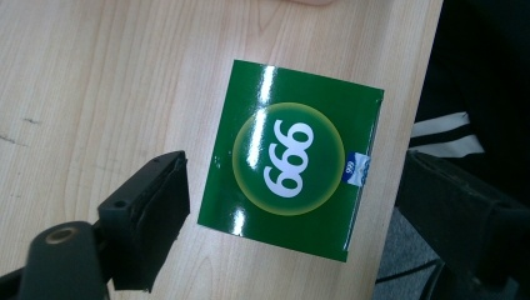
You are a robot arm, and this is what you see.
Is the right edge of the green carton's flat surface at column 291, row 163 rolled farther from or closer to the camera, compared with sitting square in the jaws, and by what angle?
closer by 4 degrees
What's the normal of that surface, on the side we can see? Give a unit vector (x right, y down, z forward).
[-0.07, -0.01, -1.00]
